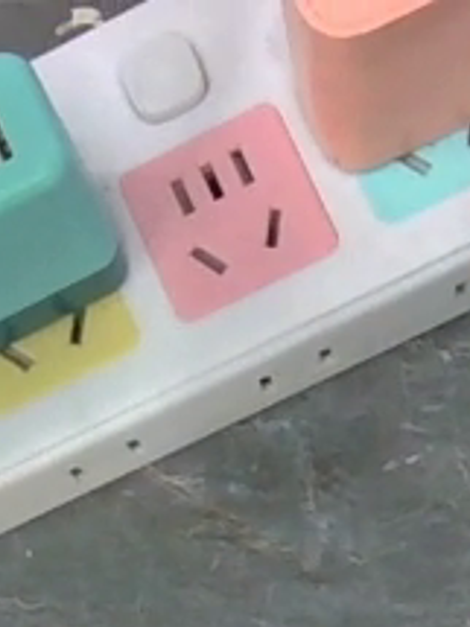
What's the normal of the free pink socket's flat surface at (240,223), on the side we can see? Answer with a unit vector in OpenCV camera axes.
x=-0.14, y=-0.36, z=-0.92

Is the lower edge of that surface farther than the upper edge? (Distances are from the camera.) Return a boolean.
false

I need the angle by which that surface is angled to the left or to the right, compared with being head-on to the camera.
9° left

